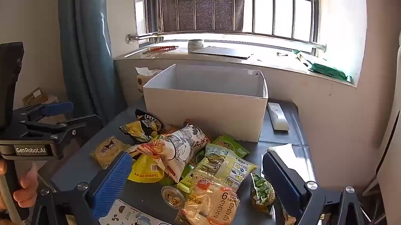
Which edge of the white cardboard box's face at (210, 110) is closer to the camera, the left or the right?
Right.
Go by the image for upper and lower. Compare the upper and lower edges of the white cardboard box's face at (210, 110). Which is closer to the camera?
Upper.
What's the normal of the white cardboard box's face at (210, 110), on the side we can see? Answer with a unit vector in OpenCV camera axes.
x=-0.22, y=0.51, z=-0.83
